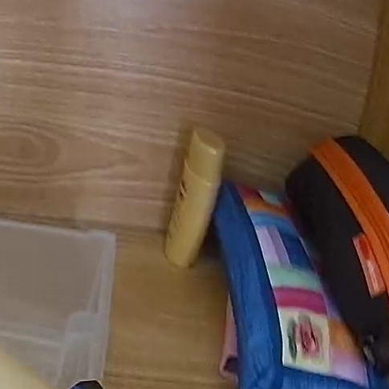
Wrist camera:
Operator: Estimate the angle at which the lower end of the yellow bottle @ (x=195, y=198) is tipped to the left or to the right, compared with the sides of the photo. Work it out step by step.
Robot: Ends: lower (x=174, y=264); upper (x=212, y=131)
Result: 16 deg to the left.
